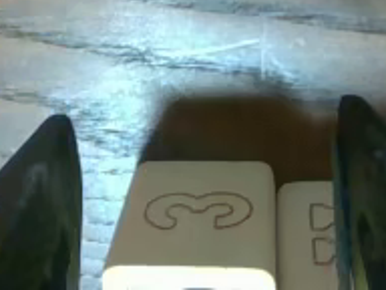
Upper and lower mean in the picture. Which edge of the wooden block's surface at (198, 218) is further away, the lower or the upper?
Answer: The upper edge
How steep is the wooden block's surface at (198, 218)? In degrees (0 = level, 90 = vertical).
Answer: 89 degrees
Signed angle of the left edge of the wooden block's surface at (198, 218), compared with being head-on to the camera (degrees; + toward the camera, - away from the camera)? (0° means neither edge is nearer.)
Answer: -4
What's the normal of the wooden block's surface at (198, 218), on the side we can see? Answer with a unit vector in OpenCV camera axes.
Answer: [-0.05, -0.84, -0.54]
